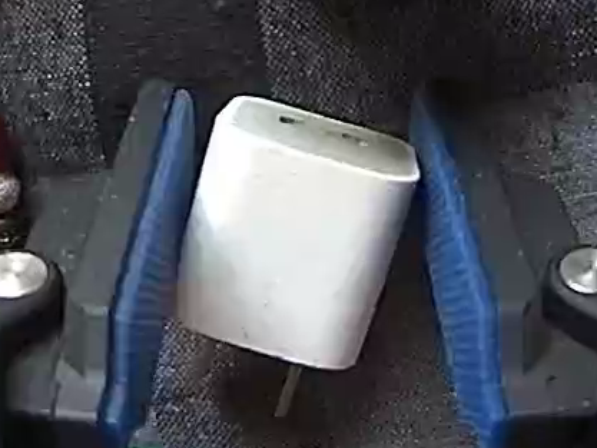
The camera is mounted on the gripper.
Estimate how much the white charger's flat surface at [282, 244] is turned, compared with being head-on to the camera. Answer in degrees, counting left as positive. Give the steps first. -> Normal (right, down, forward): x=-0.08, y=0.29, z=-0.95
Result: 6
